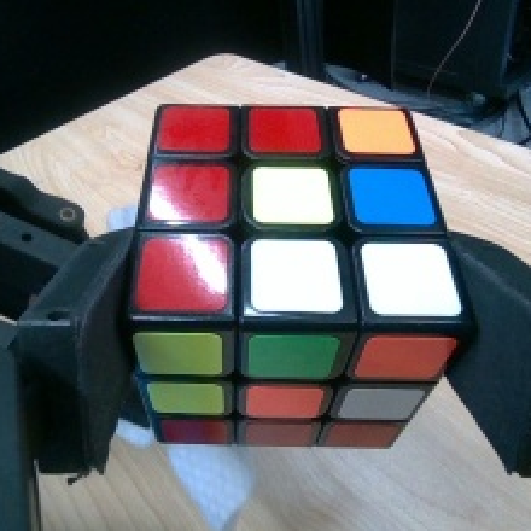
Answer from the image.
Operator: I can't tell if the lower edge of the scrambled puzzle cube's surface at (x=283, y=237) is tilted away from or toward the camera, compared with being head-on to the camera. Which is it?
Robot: toward
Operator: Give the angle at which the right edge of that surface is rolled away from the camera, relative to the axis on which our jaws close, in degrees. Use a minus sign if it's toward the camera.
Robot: -1
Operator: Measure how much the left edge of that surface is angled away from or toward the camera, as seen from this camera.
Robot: toward by 5 degrees
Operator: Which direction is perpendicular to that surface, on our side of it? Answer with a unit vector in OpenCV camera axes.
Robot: [0.05, -0.59, -0.81]
